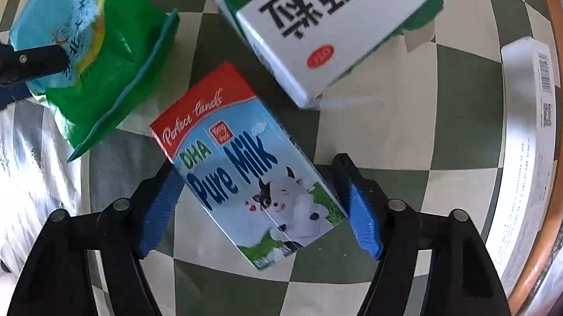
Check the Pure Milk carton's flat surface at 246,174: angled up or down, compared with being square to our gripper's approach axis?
up
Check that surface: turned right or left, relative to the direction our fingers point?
left
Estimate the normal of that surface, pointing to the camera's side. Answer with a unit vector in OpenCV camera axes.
[-0.03, 0.09, -1.00]
